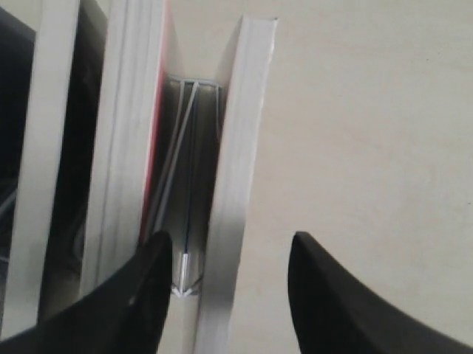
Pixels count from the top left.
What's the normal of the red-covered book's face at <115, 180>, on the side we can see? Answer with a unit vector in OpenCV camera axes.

(0.05, 0.05, -1.00)

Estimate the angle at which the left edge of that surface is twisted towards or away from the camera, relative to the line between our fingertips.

towards the camera by 1 degree

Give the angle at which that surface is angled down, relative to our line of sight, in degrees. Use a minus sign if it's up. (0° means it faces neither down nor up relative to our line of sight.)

3

